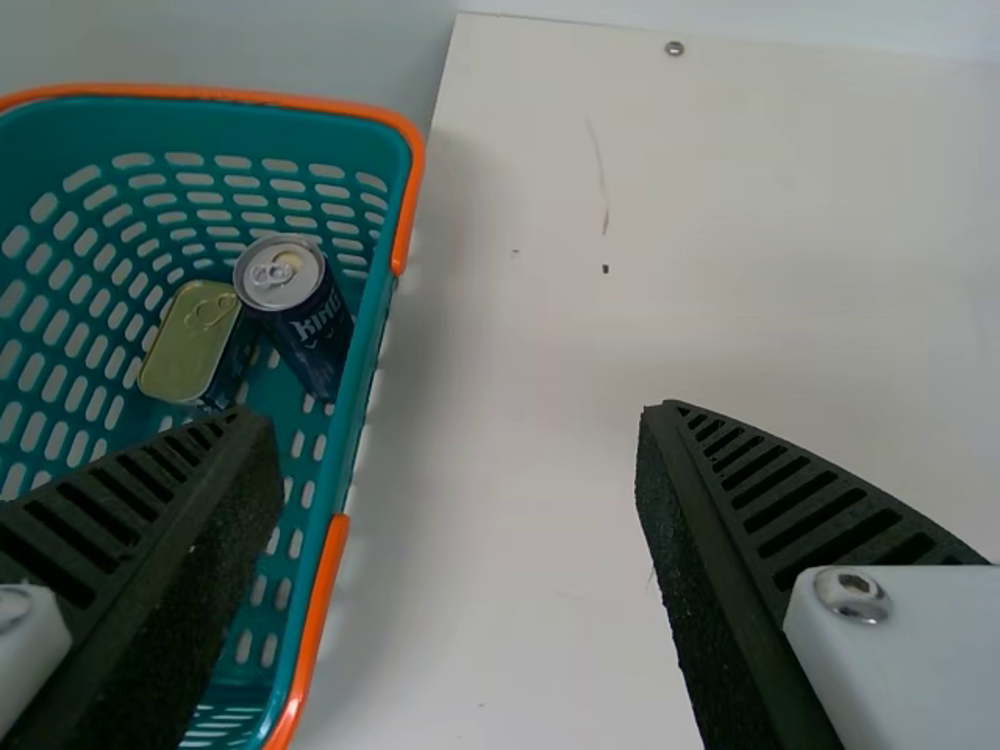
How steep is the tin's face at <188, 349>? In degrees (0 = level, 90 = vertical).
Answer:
6°
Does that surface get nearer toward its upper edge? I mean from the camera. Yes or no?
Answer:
no
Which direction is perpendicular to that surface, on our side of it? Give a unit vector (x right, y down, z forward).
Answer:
(-0.06, -0.45, -0.89)
